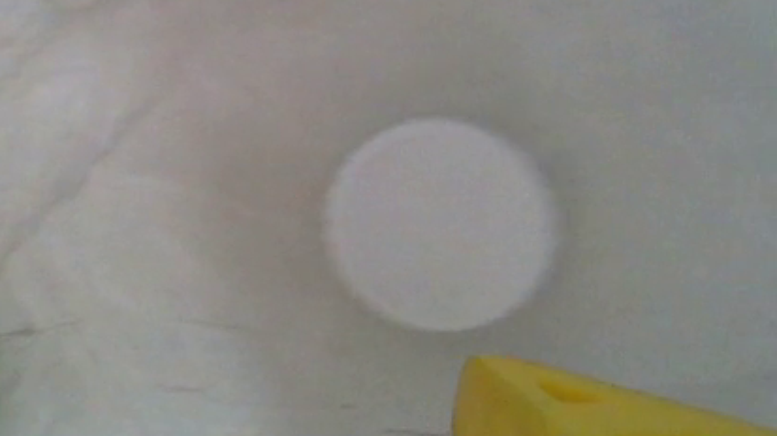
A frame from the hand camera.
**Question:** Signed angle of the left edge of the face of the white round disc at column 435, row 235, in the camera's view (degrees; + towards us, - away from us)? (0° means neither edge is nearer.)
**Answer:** 0

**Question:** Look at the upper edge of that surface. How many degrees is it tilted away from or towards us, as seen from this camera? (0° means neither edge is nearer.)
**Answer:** Towards by 12°.

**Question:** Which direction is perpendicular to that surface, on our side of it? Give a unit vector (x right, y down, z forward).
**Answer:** (-0.06, 0.18, -0.98)

